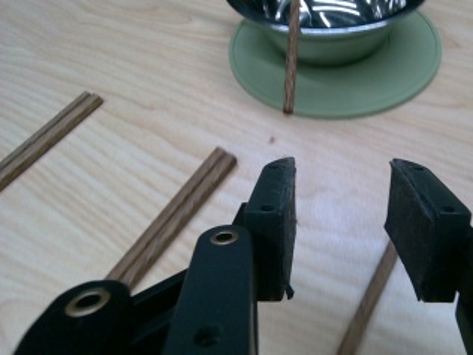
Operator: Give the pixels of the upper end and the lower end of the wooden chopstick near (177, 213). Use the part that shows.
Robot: (229, 152) and (117, 285)
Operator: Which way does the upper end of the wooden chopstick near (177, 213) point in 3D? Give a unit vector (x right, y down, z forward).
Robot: [0.58, -0.75, 0.31]
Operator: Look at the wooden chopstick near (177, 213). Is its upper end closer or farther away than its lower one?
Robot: Farther away
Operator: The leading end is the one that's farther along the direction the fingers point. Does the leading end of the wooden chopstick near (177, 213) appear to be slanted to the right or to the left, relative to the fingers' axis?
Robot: Right
